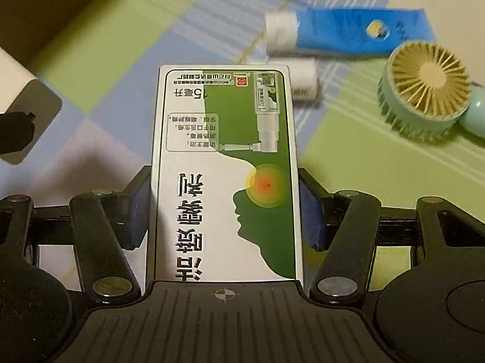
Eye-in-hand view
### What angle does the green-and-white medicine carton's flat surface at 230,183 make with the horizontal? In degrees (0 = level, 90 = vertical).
7°.

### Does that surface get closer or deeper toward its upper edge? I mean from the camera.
Deeper.

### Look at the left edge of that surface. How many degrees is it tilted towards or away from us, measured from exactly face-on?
1° towards us.

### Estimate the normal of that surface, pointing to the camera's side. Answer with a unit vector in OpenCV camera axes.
x=0.04, y=-0.26, z=-0.96

